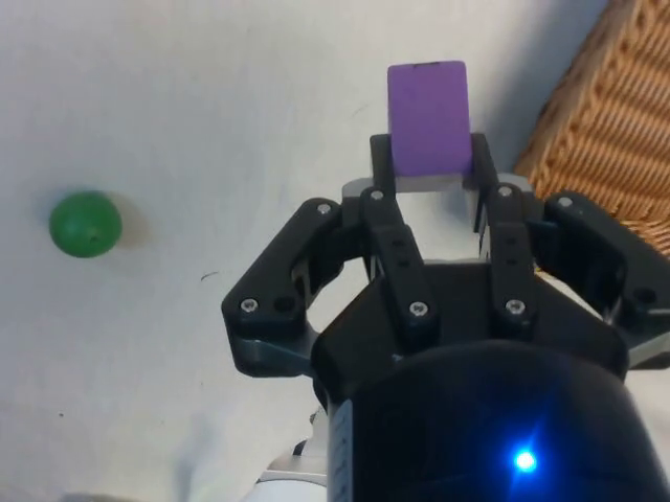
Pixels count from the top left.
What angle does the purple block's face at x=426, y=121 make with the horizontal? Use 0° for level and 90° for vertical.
40°.
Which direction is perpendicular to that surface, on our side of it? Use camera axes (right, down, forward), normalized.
[-0.07, -0.03, -1.00]
